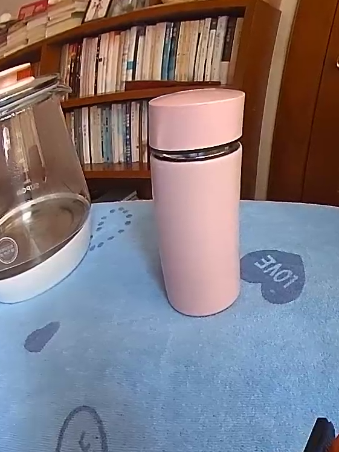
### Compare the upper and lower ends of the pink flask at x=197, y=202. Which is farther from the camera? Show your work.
Ends: upper x=200, y=89; lower x=205, y=315
Axis, lower to upper (right, down, forward): (-0.11, -0.88, -0.46)
Result: lower

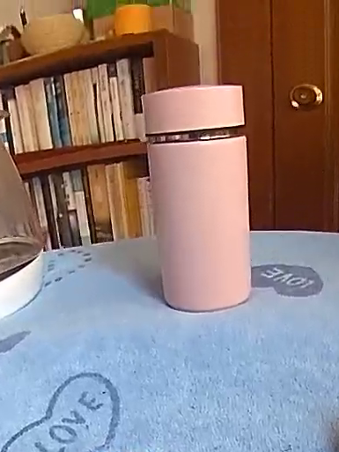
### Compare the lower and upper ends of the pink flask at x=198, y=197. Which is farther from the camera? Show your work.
Ends: upper x=195, y=84; lower x=202, y=312
Axis, lower to upper (right, down, forward): (-0.07, -0.97, -0.24)
Result: lower

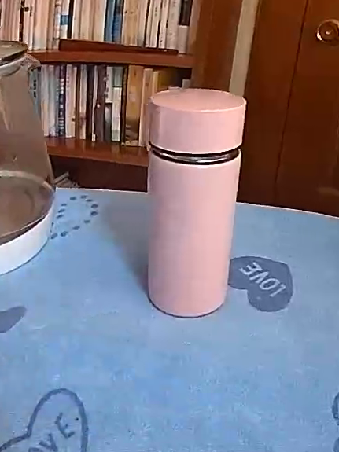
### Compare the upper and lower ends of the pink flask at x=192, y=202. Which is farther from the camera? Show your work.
Ends: upper x=199, y=89; lower x=188, y=316
Axis, lower to upper (right, down, forward): (0.00, -0.88, -0.48)
Result: lower

